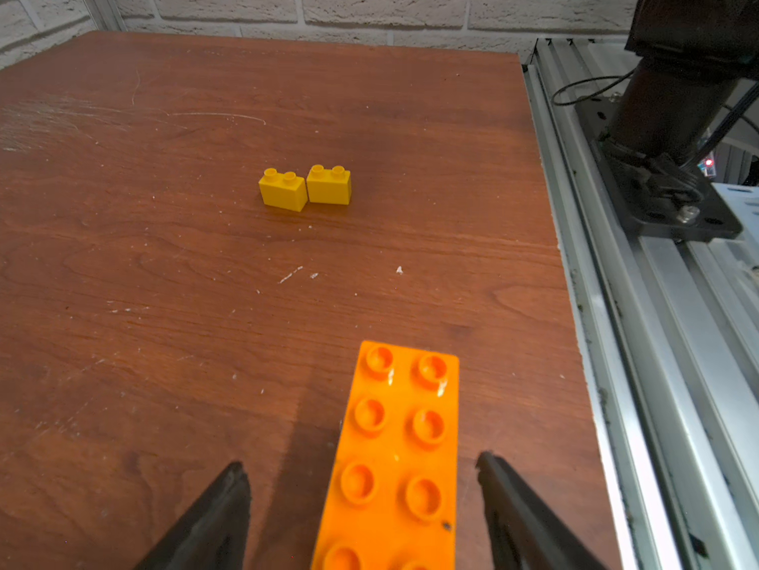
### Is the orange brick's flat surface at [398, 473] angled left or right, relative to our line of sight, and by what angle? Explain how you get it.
Normal (right, down, forward): x=0.01, y=-0.66, z=-0.75
Result: 3° right

